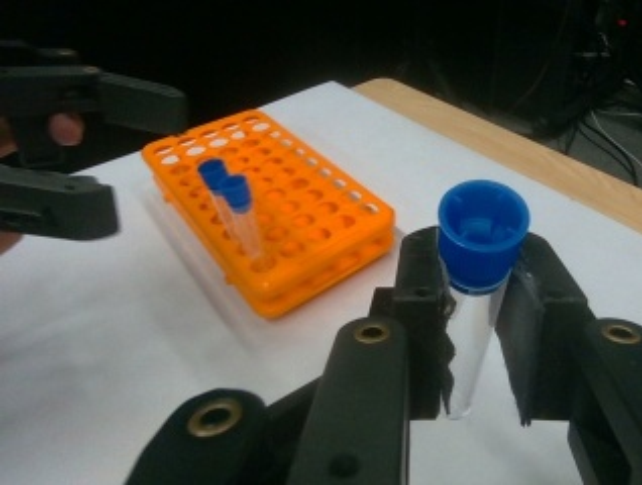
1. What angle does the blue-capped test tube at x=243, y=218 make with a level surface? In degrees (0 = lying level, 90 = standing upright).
79°
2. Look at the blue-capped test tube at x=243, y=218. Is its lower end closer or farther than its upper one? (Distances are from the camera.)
Farther
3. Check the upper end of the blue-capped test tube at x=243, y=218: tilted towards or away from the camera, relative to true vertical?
Towards
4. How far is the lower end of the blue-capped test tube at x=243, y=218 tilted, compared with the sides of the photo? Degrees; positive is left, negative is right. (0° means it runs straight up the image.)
-15
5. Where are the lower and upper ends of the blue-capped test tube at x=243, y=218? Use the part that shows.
x=254, y=259 and x=231, y=176
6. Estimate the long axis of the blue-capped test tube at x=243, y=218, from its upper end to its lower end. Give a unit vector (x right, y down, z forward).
(0.05, 0.63, 0.78)
